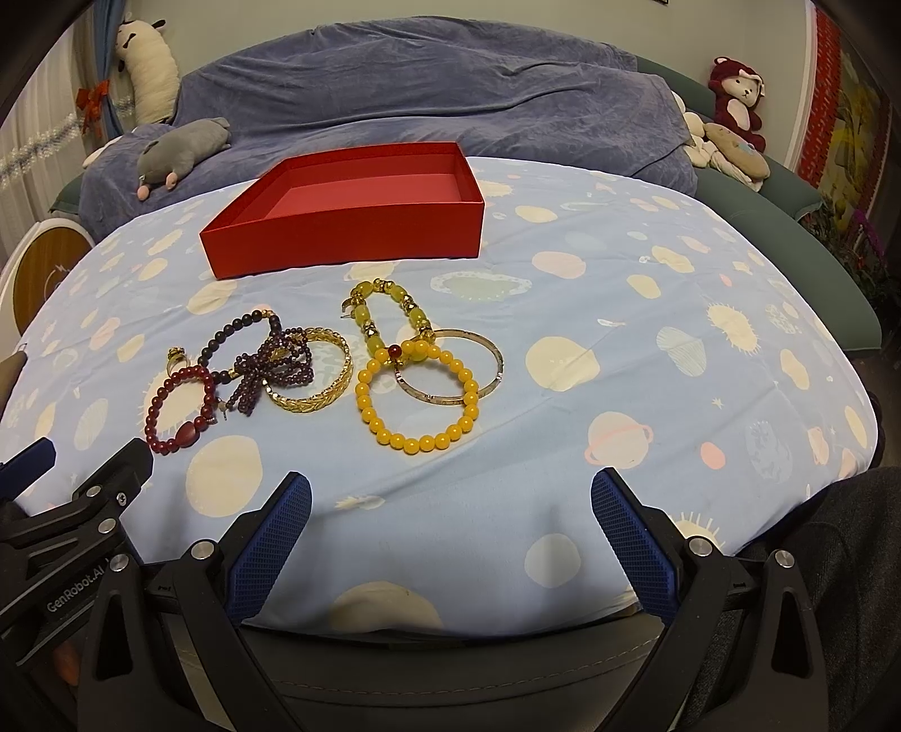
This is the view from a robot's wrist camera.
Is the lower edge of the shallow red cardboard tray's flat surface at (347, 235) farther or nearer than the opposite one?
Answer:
Farther.
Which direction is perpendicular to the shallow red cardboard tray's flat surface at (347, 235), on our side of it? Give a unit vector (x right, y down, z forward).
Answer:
(0.06, 0.75, -0.66)
